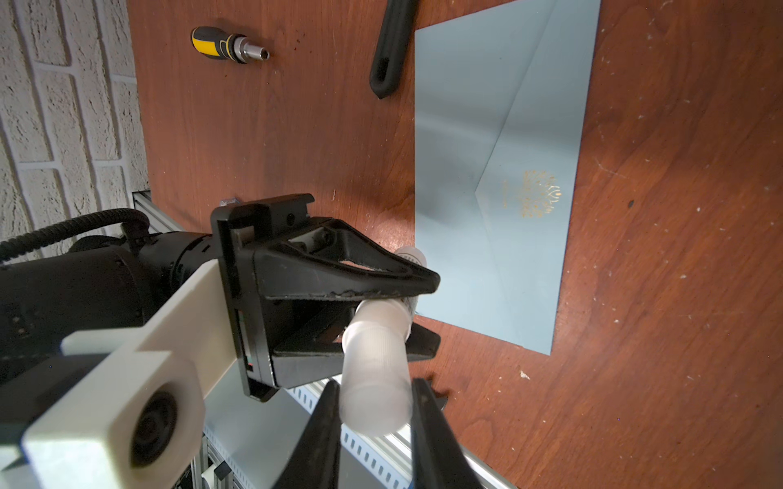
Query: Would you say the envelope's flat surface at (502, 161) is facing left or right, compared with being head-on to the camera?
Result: Left.
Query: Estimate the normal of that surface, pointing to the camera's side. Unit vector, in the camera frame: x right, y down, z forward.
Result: [-0.52, 0.24, -0.82]
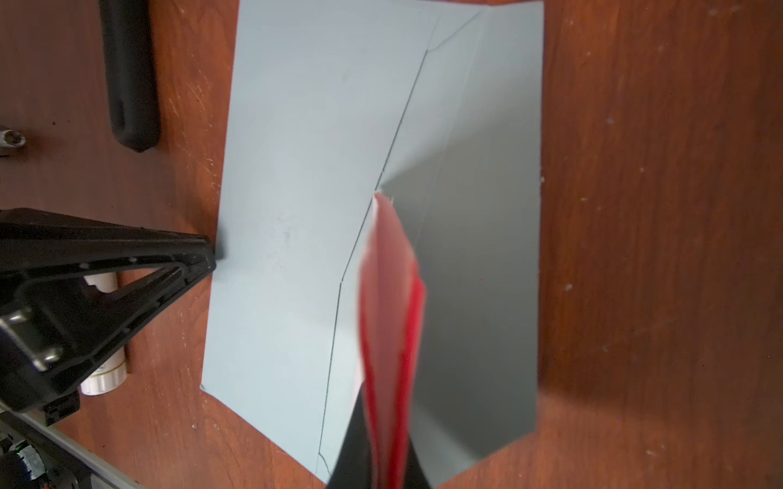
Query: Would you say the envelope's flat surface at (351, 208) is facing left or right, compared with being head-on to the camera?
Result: Left.
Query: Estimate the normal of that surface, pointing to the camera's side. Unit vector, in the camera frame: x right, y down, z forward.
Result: [-0.33, 0.18, -0.93]
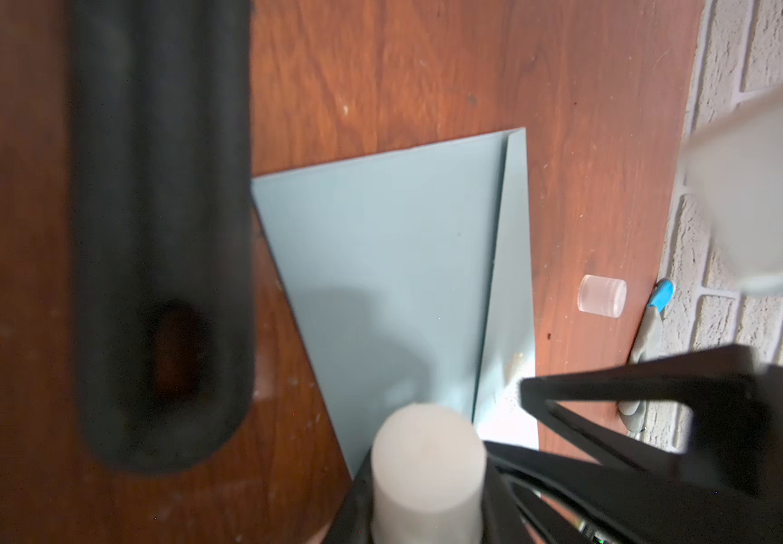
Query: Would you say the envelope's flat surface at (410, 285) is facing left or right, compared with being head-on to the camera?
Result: Right.
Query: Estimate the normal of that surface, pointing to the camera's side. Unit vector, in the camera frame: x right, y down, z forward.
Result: [0.62, 0.12, -0.78]
